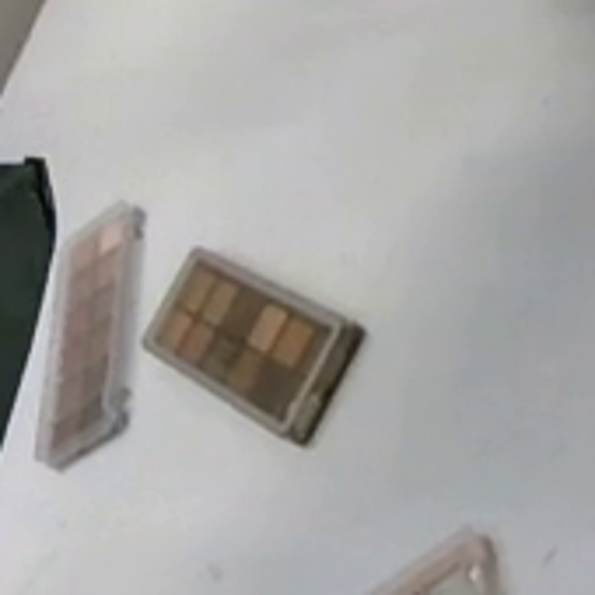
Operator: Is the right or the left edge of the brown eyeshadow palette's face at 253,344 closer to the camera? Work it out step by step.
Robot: Normal (right, down, forward): x=-0.72, y=-0.38, z=-0.58
Result: Right
